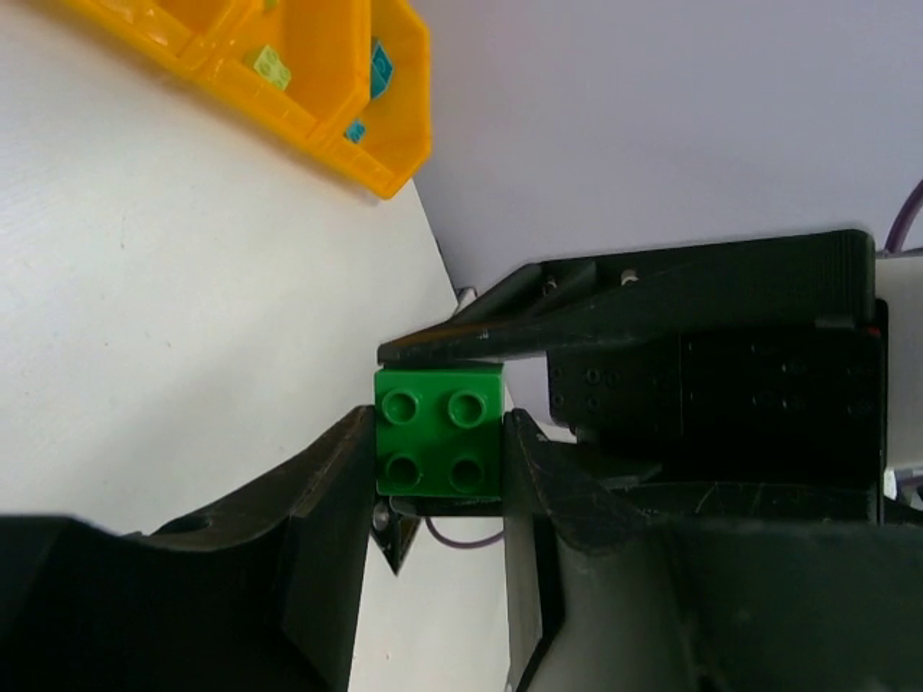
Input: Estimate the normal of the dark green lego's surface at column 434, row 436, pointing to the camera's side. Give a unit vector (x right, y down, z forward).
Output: (-0.10, 0.03, -0.99)
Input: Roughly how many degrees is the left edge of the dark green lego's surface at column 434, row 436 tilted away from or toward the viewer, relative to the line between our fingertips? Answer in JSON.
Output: {"direction": "away", "degrees": 6}
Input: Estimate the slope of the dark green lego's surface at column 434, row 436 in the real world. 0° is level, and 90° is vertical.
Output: 70 degrees
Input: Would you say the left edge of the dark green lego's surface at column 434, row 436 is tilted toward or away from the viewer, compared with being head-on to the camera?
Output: away
